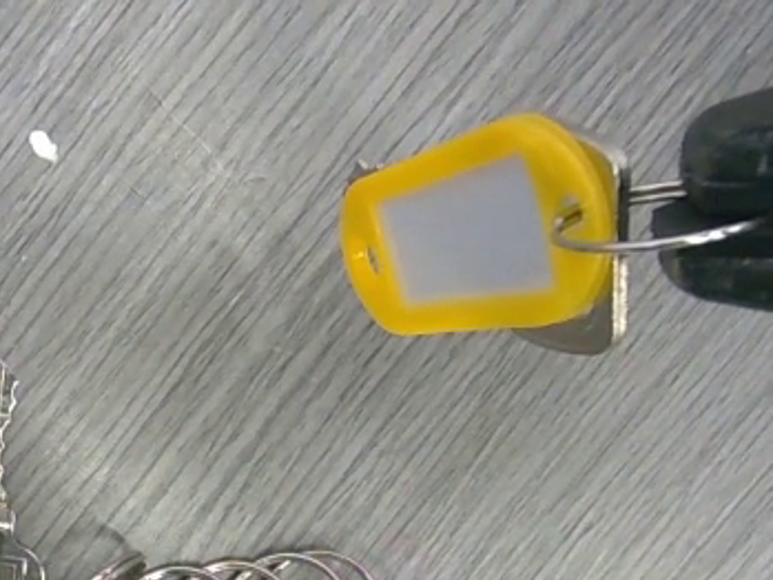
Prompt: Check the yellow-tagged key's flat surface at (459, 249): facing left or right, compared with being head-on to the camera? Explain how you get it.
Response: Normal (right, down, forward): (-0.76, 0.31, -0.57)
Result: Left

